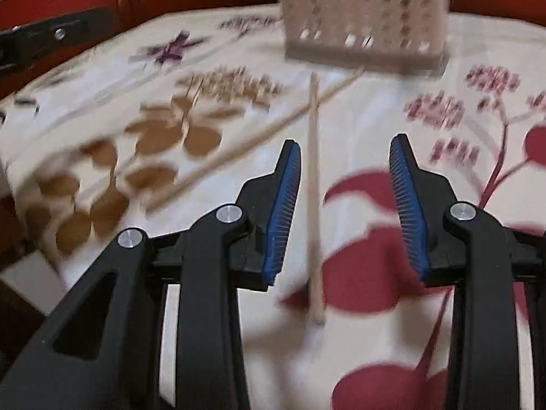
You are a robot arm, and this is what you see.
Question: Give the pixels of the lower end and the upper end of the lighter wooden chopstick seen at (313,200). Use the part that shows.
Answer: (316,325) and (313,72)

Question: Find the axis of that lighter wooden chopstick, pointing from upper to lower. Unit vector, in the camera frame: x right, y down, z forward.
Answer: x=-0.09, y=0.74, z=-0.67

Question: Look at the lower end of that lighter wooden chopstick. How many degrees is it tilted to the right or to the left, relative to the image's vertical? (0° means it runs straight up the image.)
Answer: 1° right

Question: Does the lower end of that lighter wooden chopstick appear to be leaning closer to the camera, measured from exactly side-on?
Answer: Yes

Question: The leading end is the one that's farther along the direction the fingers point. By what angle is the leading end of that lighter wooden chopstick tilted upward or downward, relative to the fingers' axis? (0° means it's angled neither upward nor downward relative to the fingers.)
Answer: 9° up

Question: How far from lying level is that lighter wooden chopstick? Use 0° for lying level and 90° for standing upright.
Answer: 1°

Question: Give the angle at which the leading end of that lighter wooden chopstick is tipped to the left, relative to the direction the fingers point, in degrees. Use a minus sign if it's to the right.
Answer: 4

